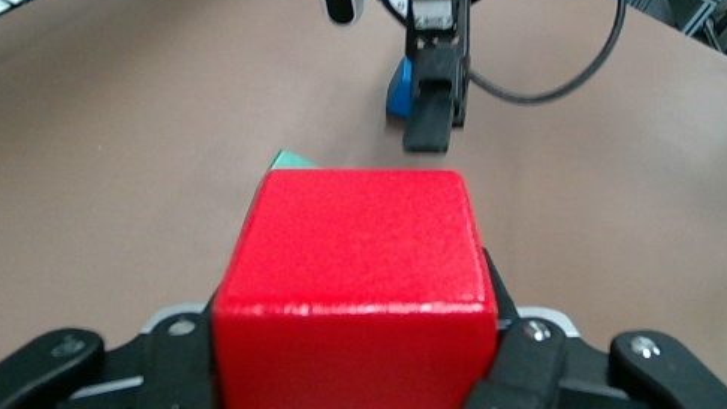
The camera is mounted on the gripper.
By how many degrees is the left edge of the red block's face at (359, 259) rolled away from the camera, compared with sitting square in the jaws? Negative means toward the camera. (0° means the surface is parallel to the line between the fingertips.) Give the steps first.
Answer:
Normal (right, down, forward): [-0.02, -0.83, -0.56]
Line between the fingertips: [1.00, -0.01, -0.07]
Result: -2
